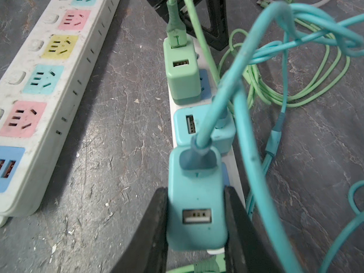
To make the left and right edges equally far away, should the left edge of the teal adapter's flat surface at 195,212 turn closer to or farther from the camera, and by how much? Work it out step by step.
Normal (right, down, forward): x=-0.08, y=-0.14, z=-0.99
Result: turn it 1 deg closer to the camera
